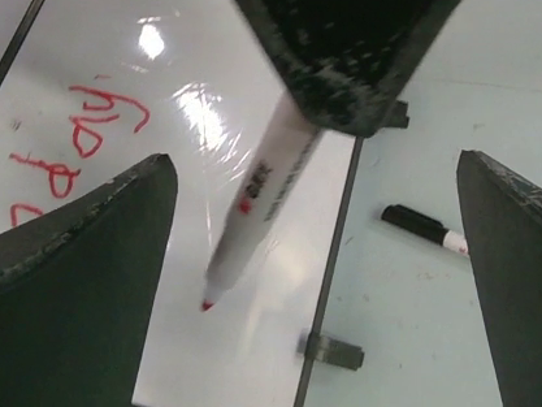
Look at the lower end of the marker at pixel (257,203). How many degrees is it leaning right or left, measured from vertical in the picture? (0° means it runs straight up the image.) left by 26°
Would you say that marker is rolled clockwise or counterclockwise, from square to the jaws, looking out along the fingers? clockwise
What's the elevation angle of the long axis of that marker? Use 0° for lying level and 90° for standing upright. 41°
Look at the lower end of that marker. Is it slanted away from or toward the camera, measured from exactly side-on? away from the camera
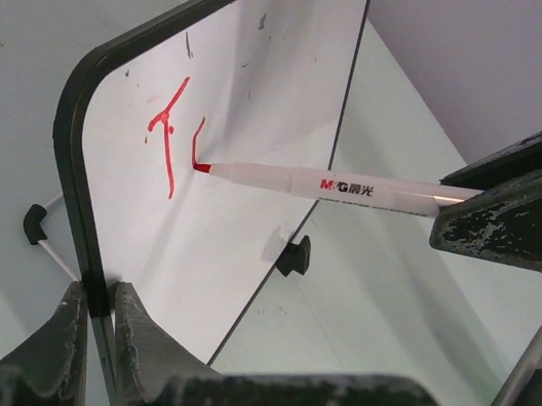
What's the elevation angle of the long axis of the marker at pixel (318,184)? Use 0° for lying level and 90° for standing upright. 44°
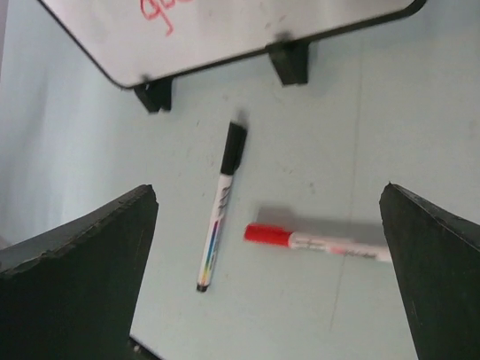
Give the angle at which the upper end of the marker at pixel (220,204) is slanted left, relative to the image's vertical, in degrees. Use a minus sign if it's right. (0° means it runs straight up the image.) -13
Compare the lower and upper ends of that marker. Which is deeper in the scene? the lower end
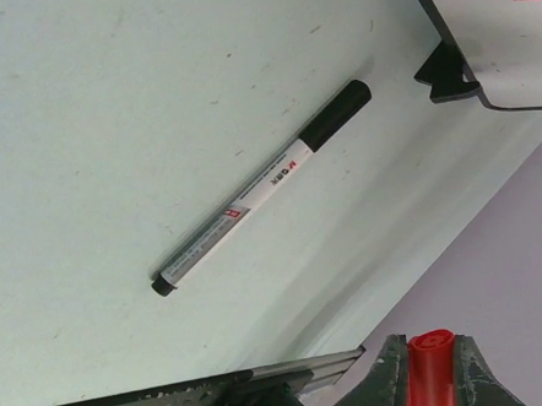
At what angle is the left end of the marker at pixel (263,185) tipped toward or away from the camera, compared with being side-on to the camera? away from the camera by 1°
